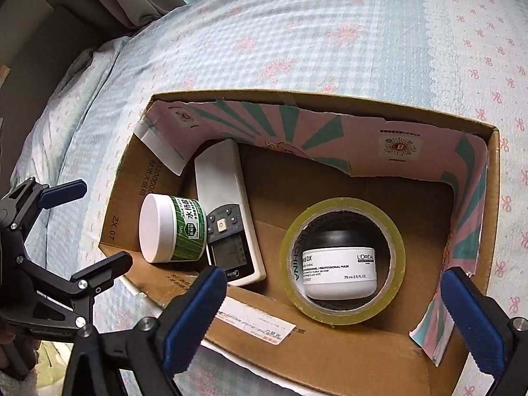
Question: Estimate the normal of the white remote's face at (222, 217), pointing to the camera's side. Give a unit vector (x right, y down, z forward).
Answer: x=-0.46, y=-0.23, z=-0.86

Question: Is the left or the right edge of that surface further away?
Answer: Left.

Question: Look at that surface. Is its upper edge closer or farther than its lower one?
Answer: Farther.

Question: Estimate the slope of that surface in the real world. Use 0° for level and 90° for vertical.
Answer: 3 degrees.

